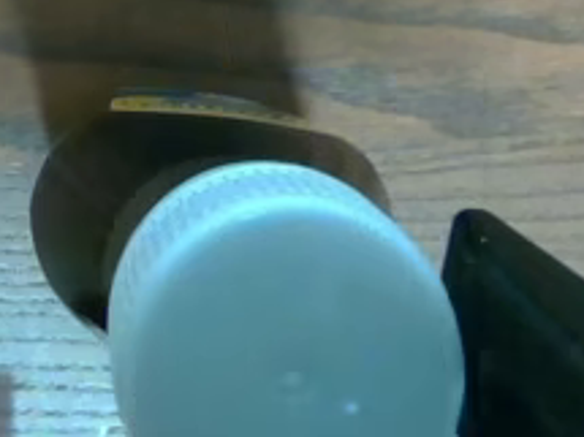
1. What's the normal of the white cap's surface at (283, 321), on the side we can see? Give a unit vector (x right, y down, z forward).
x=0.20, y=0.15, z=-0.97
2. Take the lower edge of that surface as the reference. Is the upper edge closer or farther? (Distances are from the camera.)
Closer
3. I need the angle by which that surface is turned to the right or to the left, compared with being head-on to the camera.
Right by 11 deg
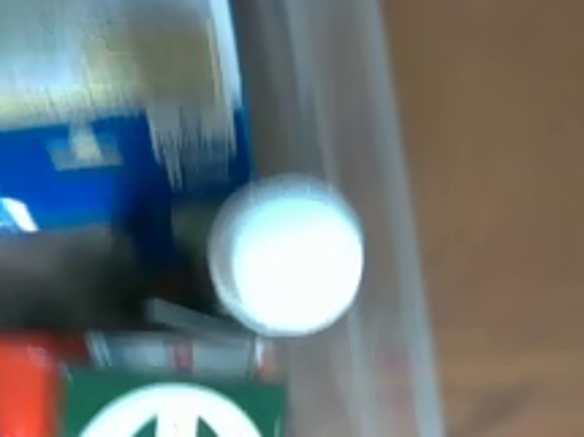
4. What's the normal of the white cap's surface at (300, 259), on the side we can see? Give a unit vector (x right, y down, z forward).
x=0.34, y=-0.07, z=-0.94
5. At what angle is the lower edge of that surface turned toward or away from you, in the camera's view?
Toward by 1 deg
